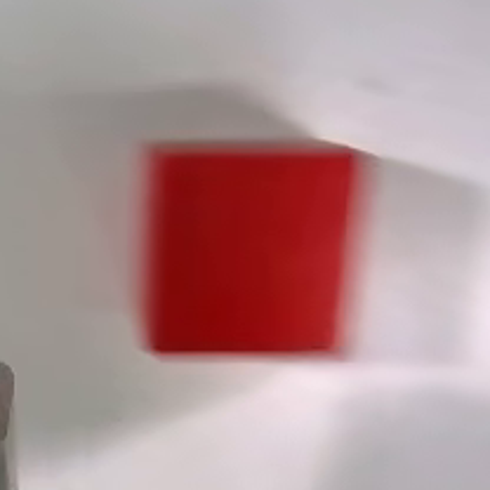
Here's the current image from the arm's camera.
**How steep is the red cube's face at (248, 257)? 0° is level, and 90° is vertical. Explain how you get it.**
Normal (right, down, forward): (0.15, 0.13, -0.98)
Up: (0.17, 0.16, -0.97)
Result: 2°

